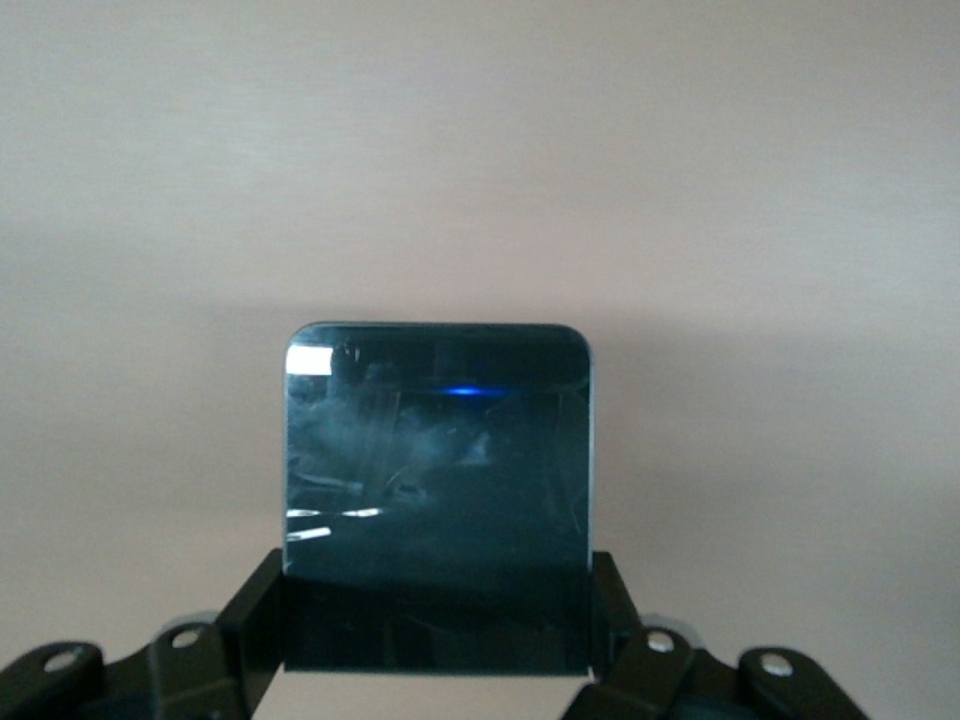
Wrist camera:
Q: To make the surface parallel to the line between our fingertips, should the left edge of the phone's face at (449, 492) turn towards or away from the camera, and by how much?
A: turn it away from the camera by 1°
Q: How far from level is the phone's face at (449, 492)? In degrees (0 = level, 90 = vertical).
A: 13°
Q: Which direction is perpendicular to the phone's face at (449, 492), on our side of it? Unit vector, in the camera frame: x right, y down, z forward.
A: [0.02, -0.05, -1.00]
